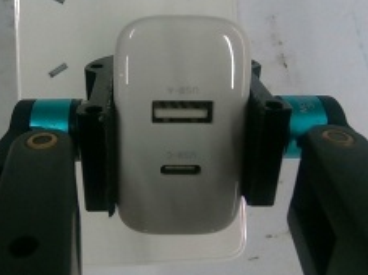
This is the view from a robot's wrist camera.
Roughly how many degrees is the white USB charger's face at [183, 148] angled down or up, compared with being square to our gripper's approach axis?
up by 5 degrees

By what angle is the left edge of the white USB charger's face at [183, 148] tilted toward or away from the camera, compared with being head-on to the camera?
toward the camera by 7 degrees

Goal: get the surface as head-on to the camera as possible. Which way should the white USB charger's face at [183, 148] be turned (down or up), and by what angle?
turn it up by 20 degrees

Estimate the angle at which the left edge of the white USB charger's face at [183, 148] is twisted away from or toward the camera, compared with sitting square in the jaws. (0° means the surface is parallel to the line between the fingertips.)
away from the camera by 1 degree

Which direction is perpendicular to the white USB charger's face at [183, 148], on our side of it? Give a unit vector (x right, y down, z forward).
x=0.11, y=0.30, z=-0.95

